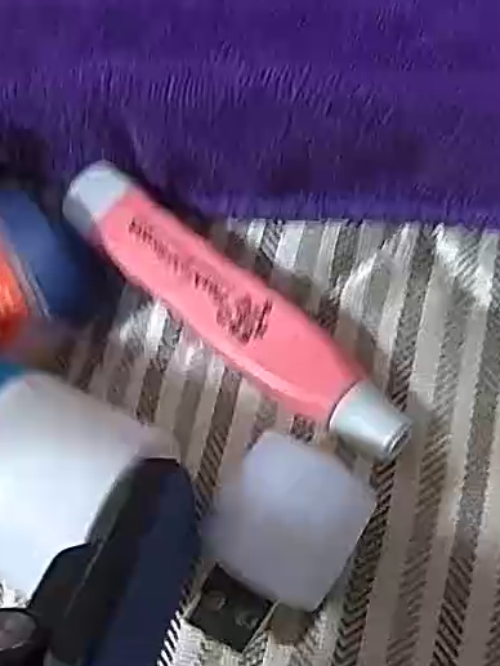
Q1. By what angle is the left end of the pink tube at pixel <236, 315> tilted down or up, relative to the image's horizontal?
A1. 39° up

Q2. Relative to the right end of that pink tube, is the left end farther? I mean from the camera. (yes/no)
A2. Yes

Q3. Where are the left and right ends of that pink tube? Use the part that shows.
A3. <74, 180> and <403, 447>

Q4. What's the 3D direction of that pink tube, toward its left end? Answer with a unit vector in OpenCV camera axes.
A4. [-0.70, -0.57, 0.44]

